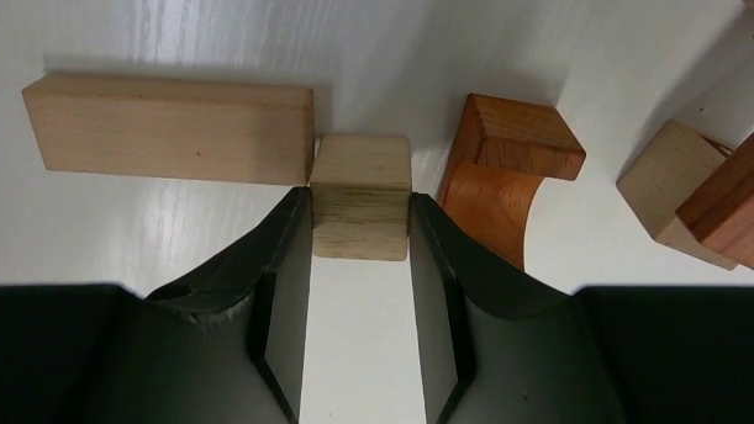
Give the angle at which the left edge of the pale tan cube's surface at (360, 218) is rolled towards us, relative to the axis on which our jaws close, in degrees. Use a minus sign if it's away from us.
-4
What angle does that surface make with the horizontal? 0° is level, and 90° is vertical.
5°.
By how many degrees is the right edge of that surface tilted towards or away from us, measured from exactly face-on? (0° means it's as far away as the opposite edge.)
6° towards us.
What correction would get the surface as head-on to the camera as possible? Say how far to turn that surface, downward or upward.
Turn it 34° upward.
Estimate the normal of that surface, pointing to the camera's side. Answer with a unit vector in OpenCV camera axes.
(-0.05, 0.54, -0.84)
